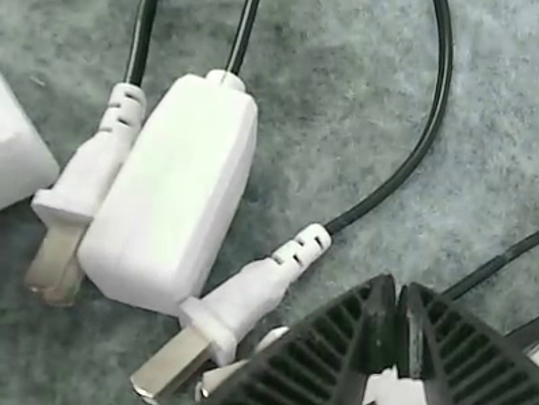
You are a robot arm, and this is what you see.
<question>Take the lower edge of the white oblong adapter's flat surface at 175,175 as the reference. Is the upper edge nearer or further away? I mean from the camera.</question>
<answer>further away</answer>
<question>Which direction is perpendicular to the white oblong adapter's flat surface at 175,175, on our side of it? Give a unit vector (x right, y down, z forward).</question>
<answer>[-0.02, -0.33, -0.94]</answer>
